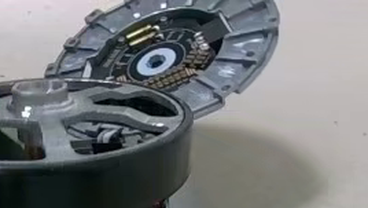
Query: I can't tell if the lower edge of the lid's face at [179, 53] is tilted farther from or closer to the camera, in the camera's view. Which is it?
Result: Closer
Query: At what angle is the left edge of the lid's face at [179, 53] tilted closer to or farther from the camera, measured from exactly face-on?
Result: Farther by 7 deg
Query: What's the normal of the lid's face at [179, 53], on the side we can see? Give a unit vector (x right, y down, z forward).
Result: x=-0.06, y=-0.74, z=-0.67
